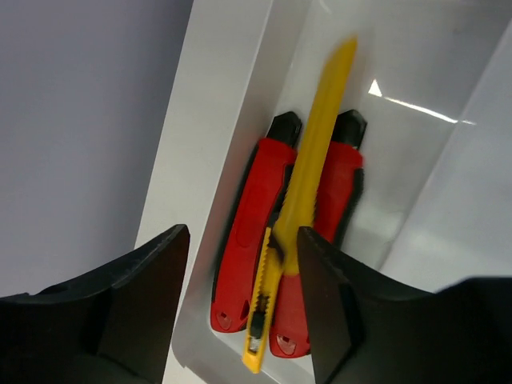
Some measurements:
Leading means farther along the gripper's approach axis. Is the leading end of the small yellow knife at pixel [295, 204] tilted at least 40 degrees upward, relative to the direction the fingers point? yes
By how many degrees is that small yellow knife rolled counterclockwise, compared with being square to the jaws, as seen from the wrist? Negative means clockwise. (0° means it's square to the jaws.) -19
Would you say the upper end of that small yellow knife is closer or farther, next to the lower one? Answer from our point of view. closer
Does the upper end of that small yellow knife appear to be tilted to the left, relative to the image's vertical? no
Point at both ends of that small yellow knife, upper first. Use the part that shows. [348, 36] and [242, 368]
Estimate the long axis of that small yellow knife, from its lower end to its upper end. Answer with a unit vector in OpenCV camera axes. [0.27, -0.94, -0.22]
